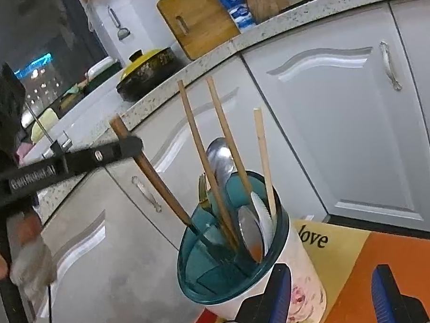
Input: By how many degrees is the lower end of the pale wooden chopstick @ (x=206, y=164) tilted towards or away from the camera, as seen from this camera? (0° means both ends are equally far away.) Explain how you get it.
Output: Ends: lower (x=238, y=247); upper (x=179, y=80)
Axis, upper to lower (right, down, forward): (0.34, 0.94, 0.05)
Result: away by 3 deg
